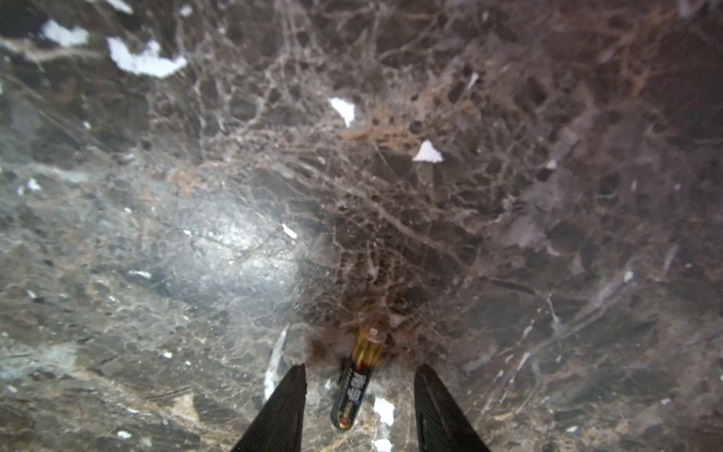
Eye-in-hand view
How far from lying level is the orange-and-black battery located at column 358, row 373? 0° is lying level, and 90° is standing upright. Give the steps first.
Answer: Ends: lower column 338, row 428; upper column 376, row 326
Axis, upper to lower (right, down, forward): (-0.34, 0.94, 0.11)
Up: (0.00, 0.28, -0.96)
Result: 9 degrees
